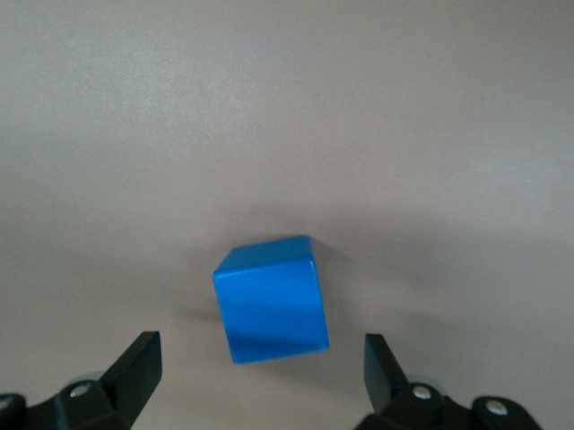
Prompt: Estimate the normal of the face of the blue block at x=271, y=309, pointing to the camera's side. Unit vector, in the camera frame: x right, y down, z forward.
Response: (-0.04, 0.14, -0.99)

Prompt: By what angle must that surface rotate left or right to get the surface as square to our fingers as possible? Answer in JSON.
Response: {"turn": "right", "degrees": 3}

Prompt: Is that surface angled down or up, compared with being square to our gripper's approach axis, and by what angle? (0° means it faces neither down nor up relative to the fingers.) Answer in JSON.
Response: {"direction": "down", "degrees": 2}

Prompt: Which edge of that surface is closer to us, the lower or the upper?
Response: upper

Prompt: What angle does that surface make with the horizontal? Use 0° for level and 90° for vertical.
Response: 0°

